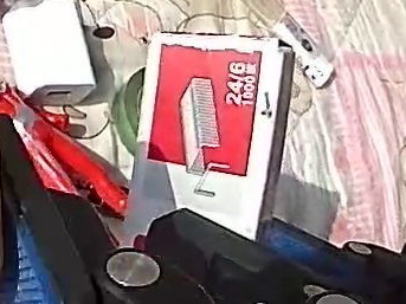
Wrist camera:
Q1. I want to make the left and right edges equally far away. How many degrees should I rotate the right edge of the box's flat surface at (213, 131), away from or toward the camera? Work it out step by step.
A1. Normal (right, down, forward): [-0.36, 0.08, -0.93]
Result: Turn it 20 degrees away from the camera.

